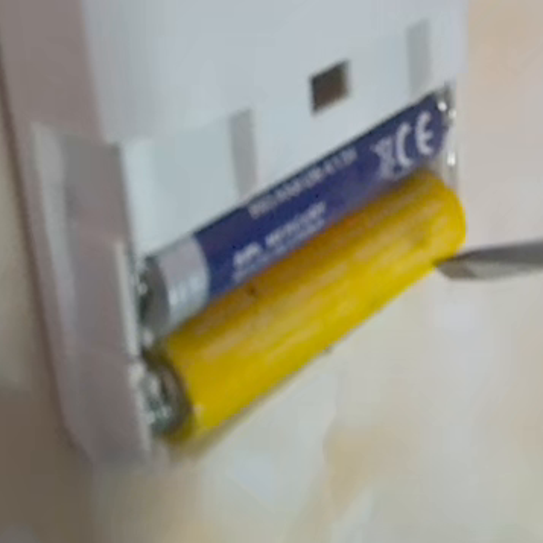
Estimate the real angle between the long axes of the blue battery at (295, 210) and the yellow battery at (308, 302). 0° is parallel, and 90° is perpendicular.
2 deg
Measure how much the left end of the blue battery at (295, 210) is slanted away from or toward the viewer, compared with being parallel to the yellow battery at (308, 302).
2 deg toward
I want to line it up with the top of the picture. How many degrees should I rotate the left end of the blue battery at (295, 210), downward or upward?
Turn it 32 deg up
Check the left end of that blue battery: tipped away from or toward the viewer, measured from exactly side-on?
Toward
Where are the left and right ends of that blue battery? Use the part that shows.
(131, 312) and (457, 107)
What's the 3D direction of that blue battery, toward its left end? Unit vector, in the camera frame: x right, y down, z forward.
[-0.72, 0.44, -0.53]
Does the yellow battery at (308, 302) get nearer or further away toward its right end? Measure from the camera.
Further away
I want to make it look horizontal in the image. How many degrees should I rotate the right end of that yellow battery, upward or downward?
Turn it 36 deg down
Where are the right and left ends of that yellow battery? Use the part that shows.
(456, 195) and (156, 411)
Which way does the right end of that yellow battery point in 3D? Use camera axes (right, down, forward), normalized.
[0.73, -0.46, 0.51]
